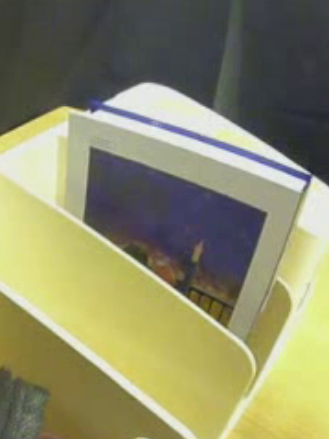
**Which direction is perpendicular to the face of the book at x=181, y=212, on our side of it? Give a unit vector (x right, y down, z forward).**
[-0.45, 0.40, -0.80]

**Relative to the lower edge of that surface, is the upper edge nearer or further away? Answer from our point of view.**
Nearer.

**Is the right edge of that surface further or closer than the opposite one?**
Closer.

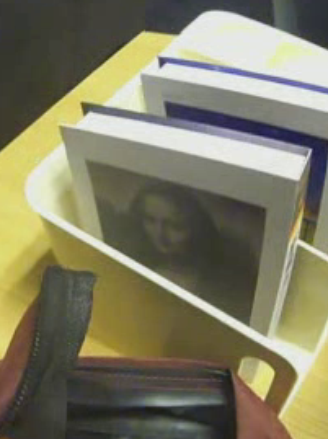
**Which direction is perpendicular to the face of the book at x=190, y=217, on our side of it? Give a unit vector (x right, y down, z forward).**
[-0.48, 0.62, -0.62]

